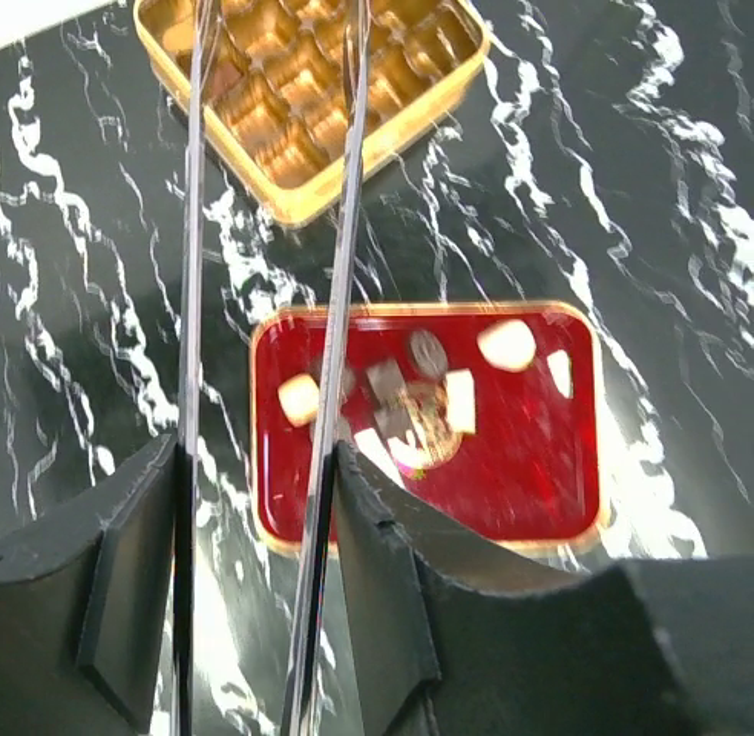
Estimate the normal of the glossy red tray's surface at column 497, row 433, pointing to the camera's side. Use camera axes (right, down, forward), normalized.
[0.15, -0.07, -0.99]
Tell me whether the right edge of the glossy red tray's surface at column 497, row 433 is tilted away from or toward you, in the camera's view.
Away.
